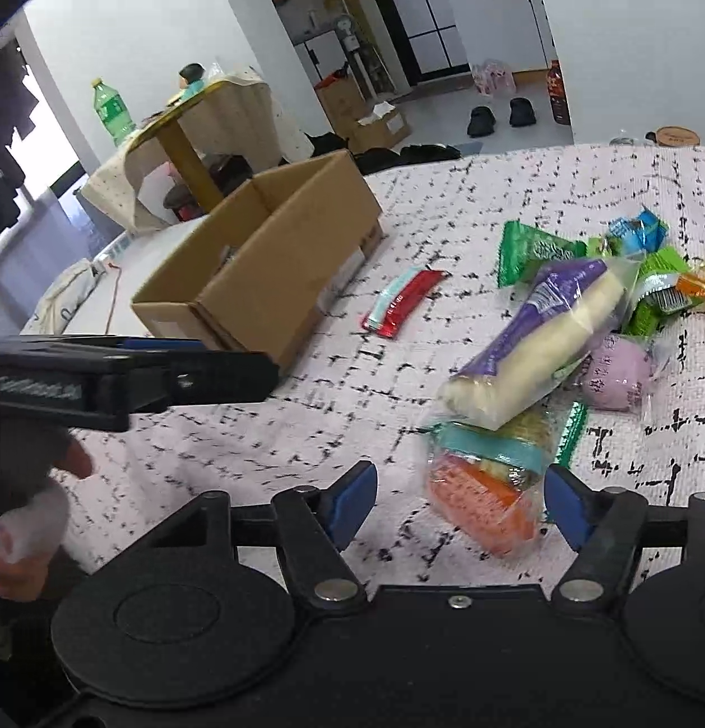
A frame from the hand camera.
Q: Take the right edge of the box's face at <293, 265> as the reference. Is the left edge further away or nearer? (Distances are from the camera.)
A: Nearer
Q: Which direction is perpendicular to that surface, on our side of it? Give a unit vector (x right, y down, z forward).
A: x=0.69, y=0.00, z=-0.72
